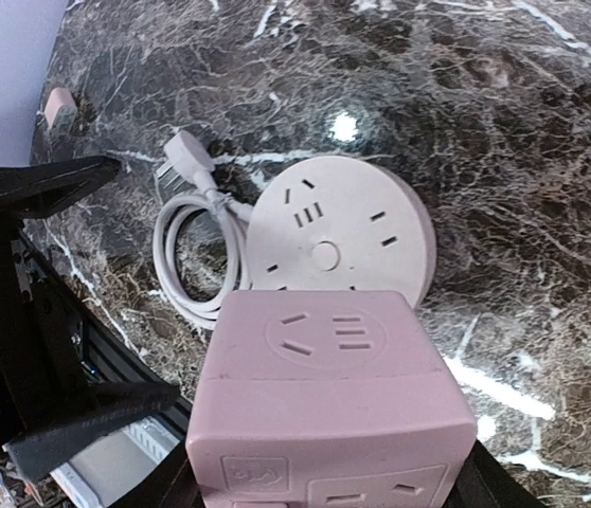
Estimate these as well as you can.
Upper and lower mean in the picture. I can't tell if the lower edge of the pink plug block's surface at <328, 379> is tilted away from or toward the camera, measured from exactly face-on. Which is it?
toward the camera

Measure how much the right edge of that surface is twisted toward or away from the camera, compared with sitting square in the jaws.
away from the camera by 3°

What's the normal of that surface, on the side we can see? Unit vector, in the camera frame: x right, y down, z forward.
x=0.01, y=-0.92, z=-0.40

